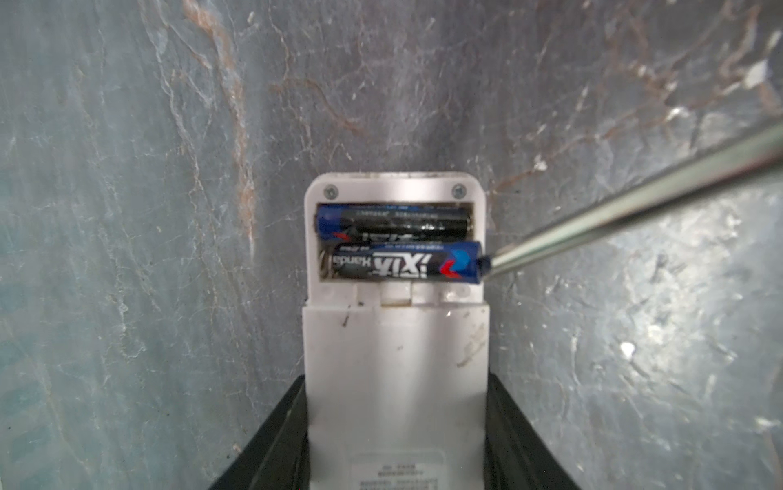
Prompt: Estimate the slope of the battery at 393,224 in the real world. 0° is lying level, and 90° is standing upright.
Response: 20°

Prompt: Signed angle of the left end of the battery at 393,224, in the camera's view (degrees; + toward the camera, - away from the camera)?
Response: 0

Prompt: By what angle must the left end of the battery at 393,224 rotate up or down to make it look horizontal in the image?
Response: turn it down by 2°

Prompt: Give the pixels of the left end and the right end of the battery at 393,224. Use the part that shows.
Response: 315,221 and 470,226

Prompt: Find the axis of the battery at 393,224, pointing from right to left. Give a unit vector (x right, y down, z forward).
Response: (-1.00, -0.03, 0.01)

